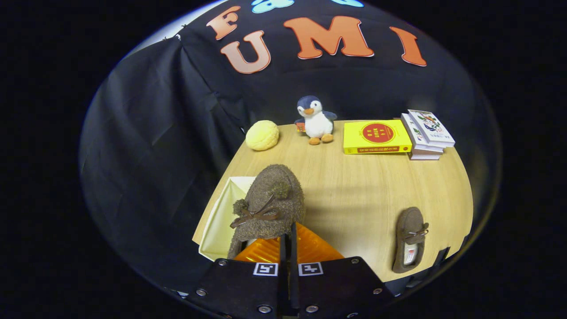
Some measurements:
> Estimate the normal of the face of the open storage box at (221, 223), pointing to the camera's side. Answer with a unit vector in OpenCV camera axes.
(0.89, -0.09, -0.45)
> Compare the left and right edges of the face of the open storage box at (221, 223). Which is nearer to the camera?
left
